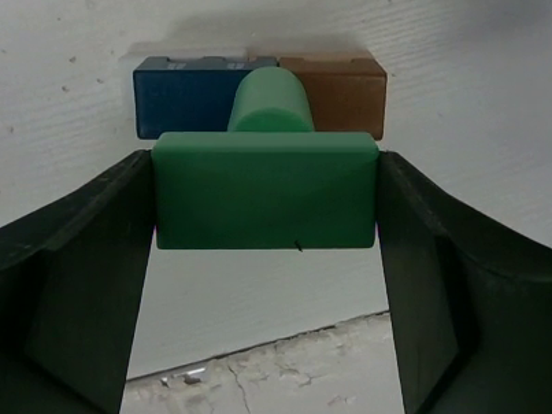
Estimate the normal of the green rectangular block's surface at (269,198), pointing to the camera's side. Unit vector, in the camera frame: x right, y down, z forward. (-0.04, 0.41, -0.91)
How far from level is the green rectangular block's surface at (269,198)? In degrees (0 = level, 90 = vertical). 6 deg
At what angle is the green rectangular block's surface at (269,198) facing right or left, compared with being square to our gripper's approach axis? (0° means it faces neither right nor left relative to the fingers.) Left by 2 deg
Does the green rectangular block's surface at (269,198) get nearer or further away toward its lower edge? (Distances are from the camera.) Further away
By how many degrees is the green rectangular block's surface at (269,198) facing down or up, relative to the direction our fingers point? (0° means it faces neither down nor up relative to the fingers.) Up by 35 deg
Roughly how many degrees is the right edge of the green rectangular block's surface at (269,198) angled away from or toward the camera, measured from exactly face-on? Toward the camera by 3 deg
